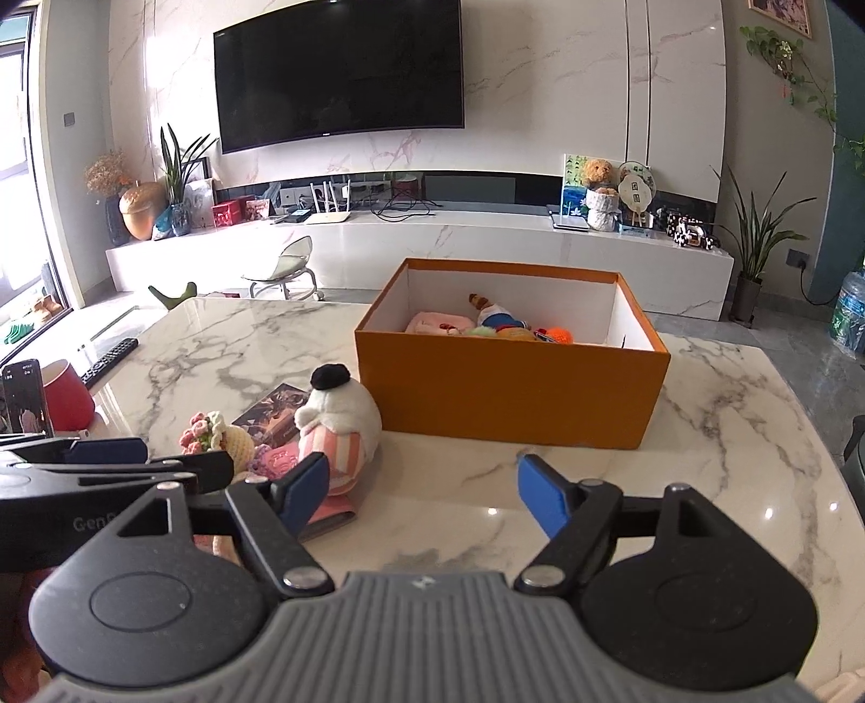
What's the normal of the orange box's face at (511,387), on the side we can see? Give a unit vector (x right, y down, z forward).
[-0.17, 0.51, -0.84]
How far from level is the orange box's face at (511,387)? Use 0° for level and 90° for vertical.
88°
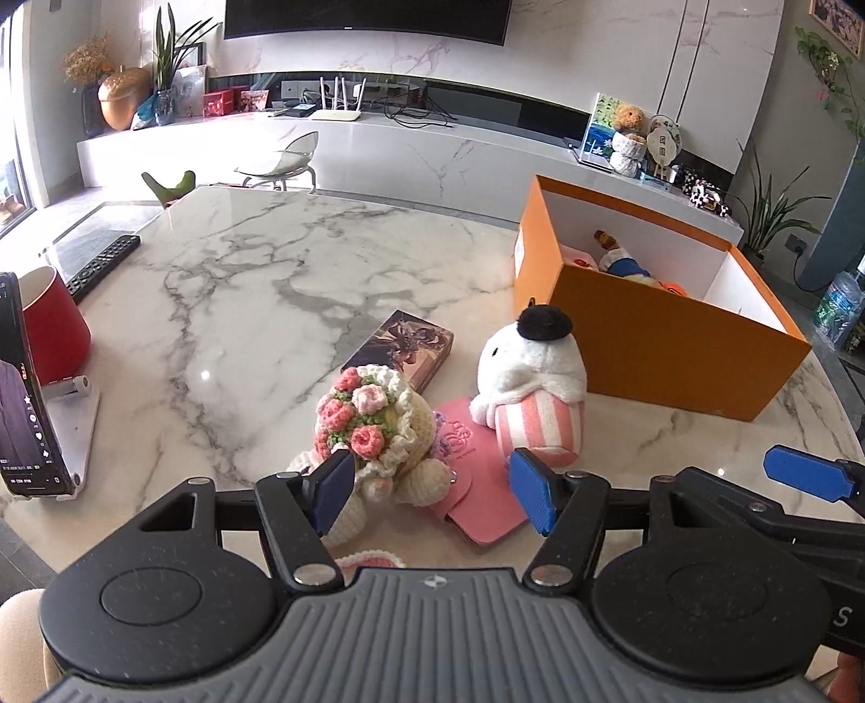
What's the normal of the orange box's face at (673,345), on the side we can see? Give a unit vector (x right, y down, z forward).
[-0.13, 0.67, -0.74]
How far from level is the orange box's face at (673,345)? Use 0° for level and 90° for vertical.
89°
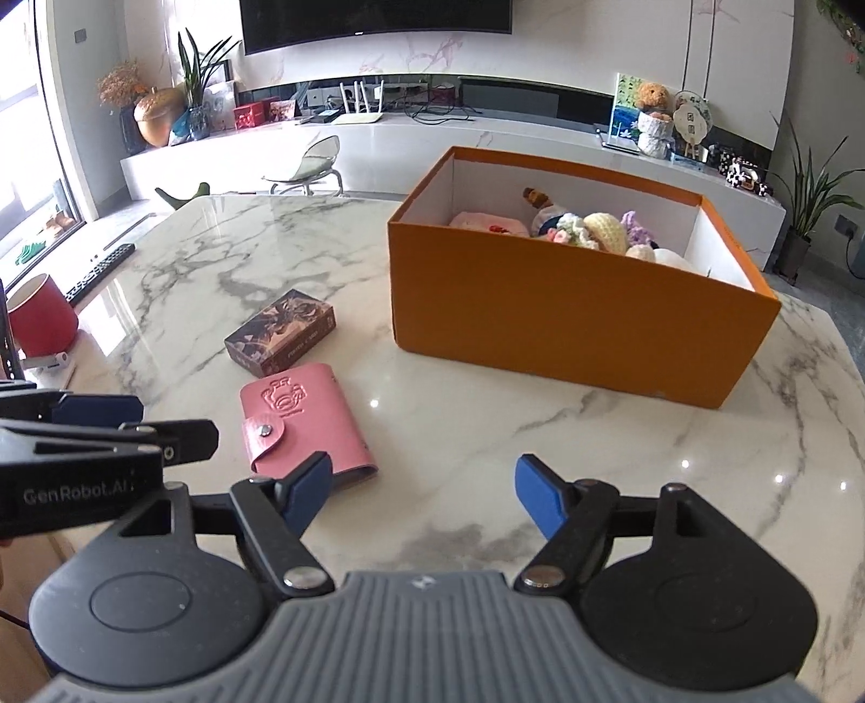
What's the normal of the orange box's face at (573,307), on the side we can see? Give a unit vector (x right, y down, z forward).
[-0.25, 0.67, -0.70]
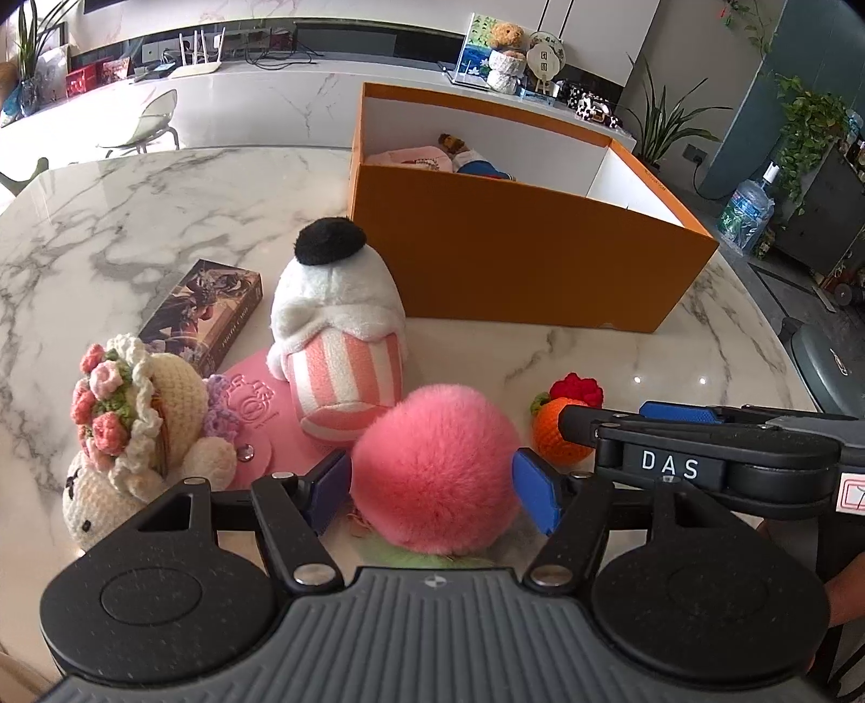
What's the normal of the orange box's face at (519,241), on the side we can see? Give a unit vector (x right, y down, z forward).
[0.13, 0.77, -0.62]
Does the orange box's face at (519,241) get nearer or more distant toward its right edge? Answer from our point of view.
more distant
